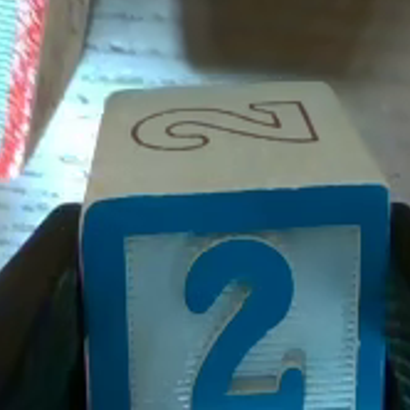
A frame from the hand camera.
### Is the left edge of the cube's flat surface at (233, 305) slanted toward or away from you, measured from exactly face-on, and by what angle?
toward by 7 deg

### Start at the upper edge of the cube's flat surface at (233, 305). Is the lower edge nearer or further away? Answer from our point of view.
further away

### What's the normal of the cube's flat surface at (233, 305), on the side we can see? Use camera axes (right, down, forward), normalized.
x=0.07, y=0.41, z=-0.91

